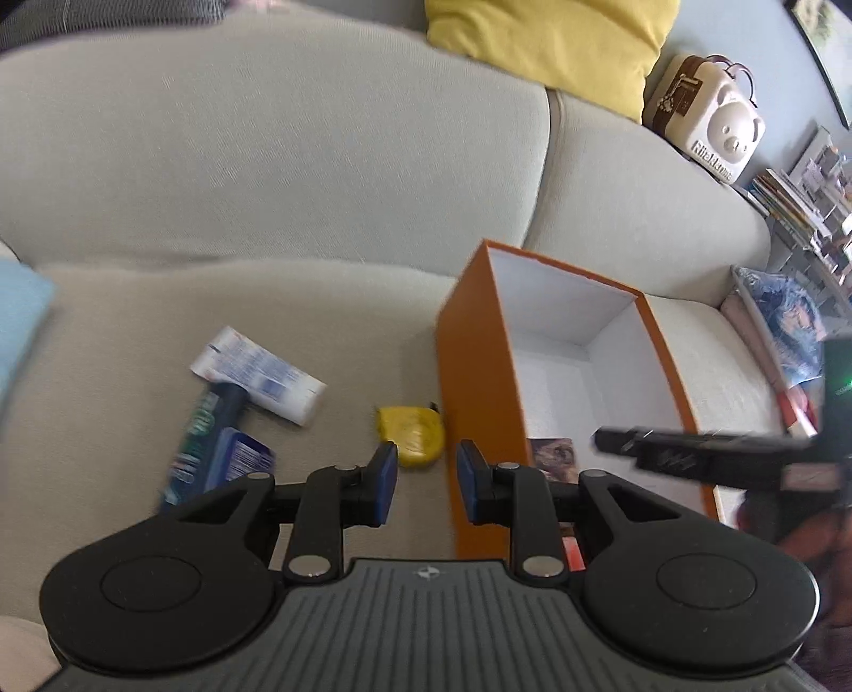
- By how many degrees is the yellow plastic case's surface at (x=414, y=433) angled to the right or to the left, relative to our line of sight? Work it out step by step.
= Normal (right, down, forward): (0.35, -0.57, -0.75)
Result: 20° right.
